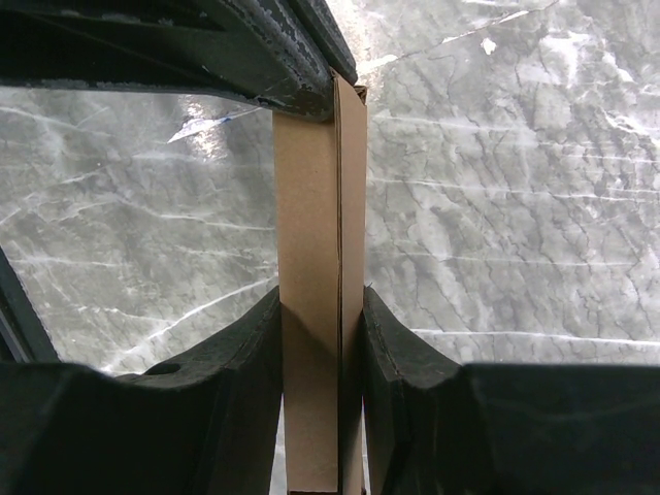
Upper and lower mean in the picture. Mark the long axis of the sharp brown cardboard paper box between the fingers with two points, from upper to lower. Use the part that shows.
325,74 and 318,494
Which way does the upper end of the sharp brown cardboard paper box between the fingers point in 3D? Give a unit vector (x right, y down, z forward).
[0.02, -0.97, -0.22]
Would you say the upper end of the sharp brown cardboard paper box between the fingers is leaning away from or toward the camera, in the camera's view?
toward the camera
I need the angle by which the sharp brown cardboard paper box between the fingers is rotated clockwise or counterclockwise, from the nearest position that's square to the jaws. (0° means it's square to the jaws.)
2 degrees clockwise
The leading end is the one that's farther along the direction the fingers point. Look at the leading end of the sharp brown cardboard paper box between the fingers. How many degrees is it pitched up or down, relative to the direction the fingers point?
52 degrees up
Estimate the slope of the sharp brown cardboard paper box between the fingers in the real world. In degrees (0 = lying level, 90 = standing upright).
1 degree
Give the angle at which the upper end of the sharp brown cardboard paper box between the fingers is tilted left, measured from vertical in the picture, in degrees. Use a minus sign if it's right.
-1
